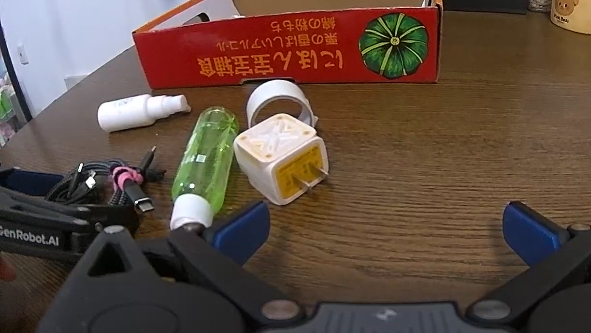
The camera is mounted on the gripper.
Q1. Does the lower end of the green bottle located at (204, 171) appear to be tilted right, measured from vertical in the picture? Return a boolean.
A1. False

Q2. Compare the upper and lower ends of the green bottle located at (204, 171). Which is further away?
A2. Upper.

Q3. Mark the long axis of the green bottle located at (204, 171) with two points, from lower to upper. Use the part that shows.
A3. (187, 234) and (224, 108)

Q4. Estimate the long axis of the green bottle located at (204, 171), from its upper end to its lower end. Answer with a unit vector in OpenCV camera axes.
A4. x=-0.02, y=0.66, z=-0.75

